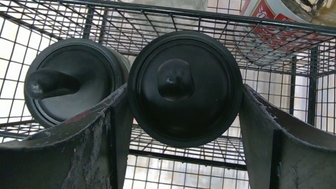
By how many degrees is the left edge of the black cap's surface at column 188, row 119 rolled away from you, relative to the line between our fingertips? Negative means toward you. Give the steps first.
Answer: Normal (right, down, forward): x=-0.12, y=0.11, z=-0.99
Line between the fingertips: x=1.00, y=0.01, z=-0.09
Result: 2
